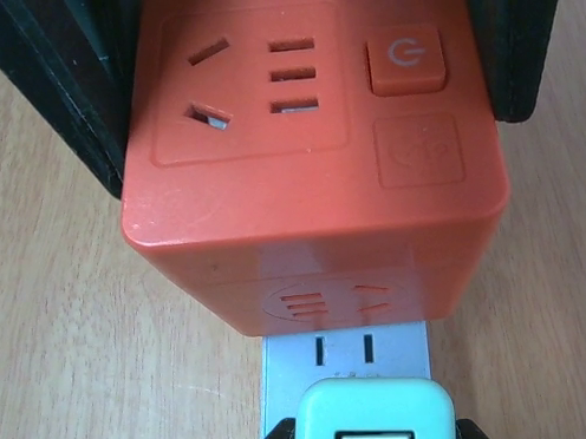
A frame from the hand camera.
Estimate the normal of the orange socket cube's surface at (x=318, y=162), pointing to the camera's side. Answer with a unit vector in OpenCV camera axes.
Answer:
x=-0.19, y=-0.42, z=-0.89
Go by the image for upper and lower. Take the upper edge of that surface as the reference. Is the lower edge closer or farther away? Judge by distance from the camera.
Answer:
Closer.
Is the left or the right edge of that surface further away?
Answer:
Left.
